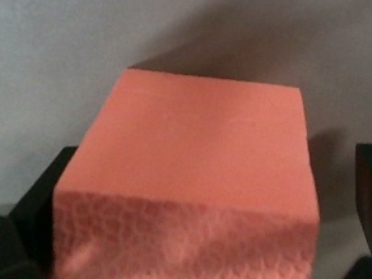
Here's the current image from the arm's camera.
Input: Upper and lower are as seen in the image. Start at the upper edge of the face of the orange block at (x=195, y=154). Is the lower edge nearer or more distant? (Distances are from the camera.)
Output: Nearer
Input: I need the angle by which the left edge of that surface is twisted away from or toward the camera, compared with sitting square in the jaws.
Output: Toward by 7°
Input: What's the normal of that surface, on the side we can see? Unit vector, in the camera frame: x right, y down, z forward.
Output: x=0.05, y=-0.81, z=-0.59
